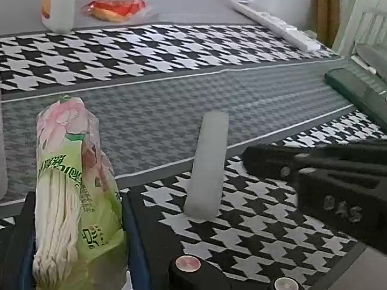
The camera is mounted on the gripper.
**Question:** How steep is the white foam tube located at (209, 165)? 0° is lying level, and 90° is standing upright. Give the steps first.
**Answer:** Ends: lower (199, 219); upper (216, 111)
Axis, upper to lower (right, down, forward): x=-0.13, y=0.61, z=-0.78
Up: x=0.29, y=-0.73, z=-0.62
Result: 0°

